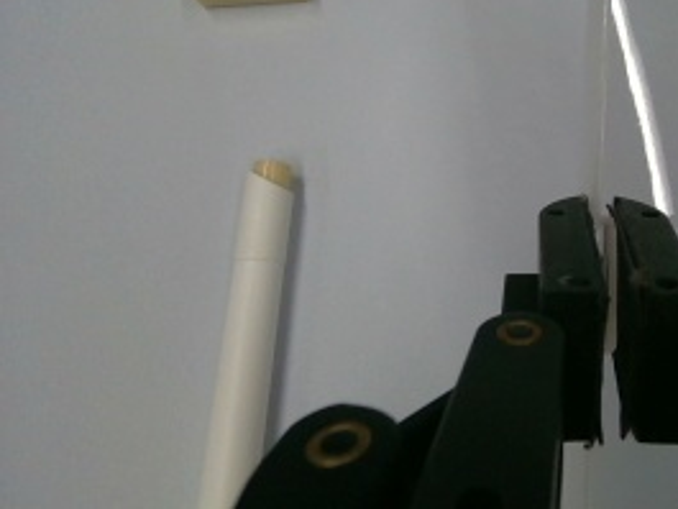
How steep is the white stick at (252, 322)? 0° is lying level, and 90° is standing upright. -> 2 degrees
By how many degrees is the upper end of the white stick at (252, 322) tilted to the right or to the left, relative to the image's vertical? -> 9 degrees right
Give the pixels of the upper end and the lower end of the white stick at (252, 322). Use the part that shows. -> (277, 159) and (224, 508)
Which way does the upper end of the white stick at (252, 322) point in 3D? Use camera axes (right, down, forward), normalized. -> [0.10, -0.99, 0.14]
